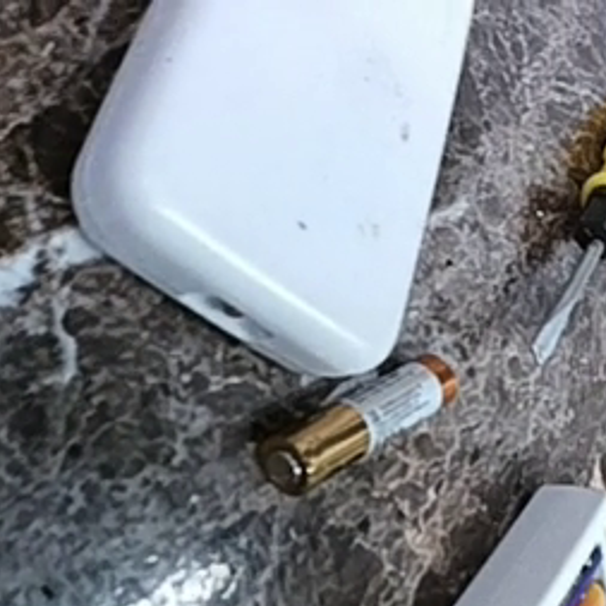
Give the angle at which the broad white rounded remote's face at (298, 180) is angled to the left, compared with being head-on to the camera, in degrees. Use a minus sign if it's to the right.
-46
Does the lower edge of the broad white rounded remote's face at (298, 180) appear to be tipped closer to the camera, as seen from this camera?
Yes.
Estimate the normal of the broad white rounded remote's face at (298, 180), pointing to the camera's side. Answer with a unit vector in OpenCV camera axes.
x=0.71, y=-0.11, z=-0.70
